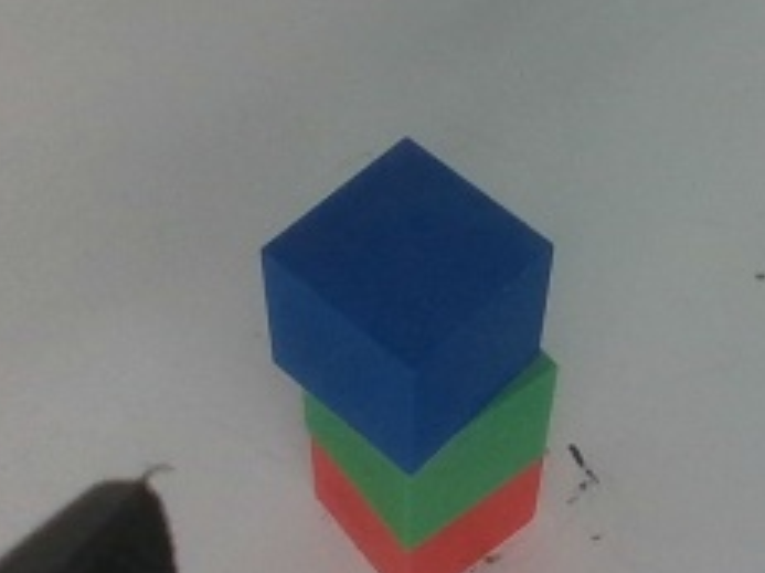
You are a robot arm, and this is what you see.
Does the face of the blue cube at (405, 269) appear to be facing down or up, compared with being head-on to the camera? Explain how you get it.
Normal (right, down, forward): x=-0.04, y=-0.49, z=-0.87
Result: Up
